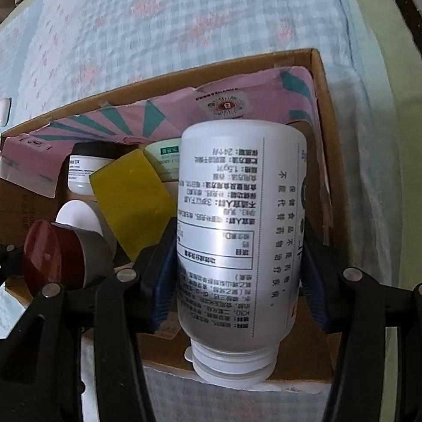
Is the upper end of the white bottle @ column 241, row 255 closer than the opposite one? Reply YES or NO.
YES
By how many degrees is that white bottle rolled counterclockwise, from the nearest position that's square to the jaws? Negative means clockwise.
-3
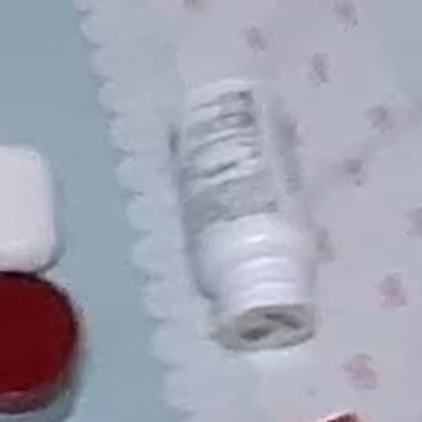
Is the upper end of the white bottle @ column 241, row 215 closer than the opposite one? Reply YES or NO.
NO
